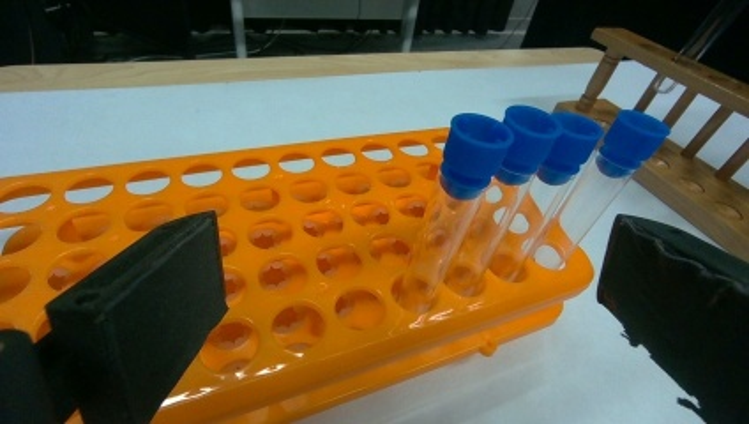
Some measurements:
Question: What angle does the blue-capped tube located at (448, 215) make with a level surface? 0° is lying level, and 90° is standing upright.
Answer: 86°.

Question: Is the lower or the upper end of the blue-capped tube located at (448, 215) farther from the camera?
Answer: Lower.

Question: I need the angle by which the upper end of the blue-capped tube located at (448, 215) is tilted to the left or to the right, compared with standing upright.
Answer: Right by 2°.

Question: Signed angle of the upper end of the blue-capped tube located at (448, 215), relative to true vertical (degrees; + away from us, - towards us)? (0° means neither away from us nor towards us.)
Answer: -4

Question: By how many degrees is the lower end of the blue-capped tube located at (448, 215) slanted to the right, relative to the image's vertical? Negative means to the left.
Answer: -22

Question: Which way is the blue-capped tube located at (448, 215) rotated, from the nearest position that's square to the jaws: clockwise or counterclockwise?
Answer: CW.

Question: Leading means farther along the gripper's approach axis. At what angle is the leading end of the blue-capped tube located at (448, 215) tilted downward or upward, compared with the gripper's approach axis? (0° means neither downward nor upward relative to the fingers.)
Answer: Down by 60°.

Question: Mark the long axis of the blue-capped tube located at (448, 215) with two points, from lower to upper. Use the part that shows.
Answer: (409, 310) and (488, 117)

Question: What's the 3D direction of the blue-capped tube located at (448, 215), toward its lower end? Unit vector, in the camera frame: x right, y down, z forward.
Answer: x=-0.13, y=0.67, z=0.73

